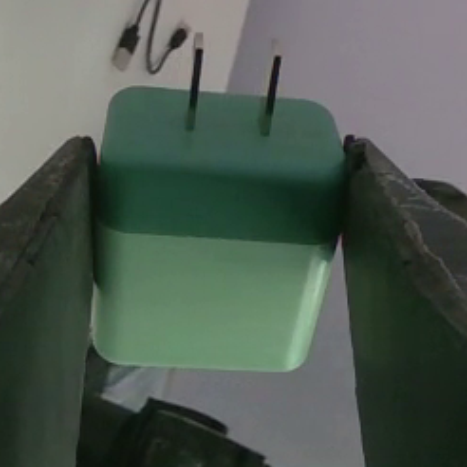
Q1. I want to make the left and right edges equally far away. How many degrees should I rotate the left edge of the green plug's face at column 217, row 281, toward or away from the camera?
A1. Turn it 4° away from the camera

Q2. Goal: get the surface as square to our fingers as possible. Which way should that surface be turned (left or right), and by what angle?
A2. Turn it 4° left

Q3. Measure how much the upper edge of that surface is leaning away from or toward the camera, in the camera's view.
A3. 44° toward

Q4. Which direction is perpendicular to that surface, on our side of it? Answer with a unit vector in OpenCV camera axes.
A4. (0.06, 0.66, -0.75)

